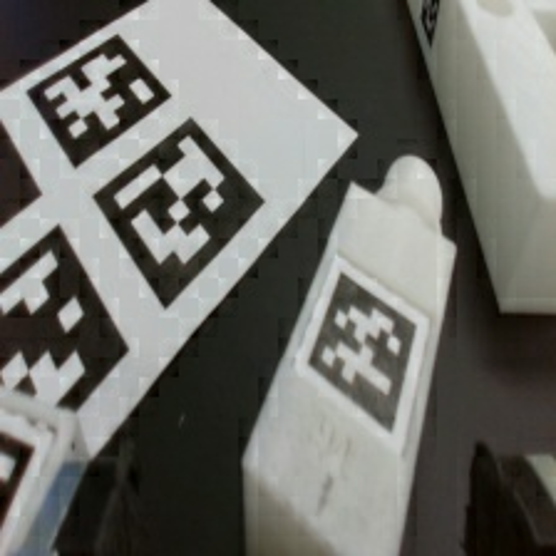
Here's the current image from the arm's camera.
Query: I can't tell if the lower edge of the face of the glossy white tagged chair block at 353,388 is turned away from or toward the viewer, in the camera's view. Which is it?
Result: toward
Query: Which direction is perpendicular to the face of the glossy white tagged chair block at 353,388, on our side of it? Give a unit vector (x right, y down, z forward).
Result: x=0.03, y=-0.72, z=-0.70
